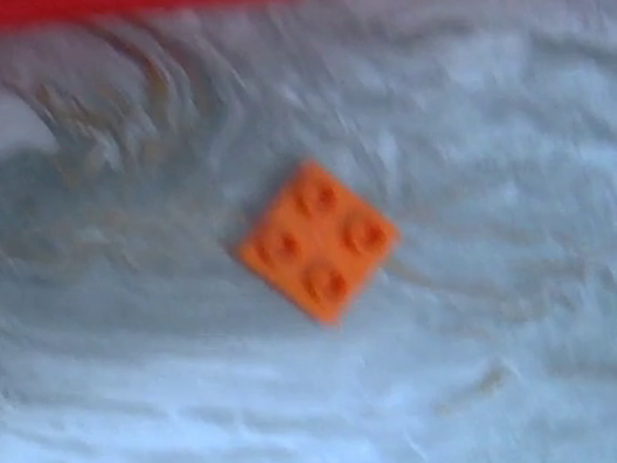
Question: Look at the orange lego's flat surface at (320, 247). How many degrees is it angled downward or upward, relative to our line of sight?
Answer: 3 deg up

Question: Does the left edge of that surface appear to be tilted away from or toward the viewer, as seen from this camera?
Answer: toward

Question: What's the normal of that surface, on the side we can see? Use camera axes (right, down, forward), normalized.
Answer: x=0.29, y=-0.07, z=-0.96

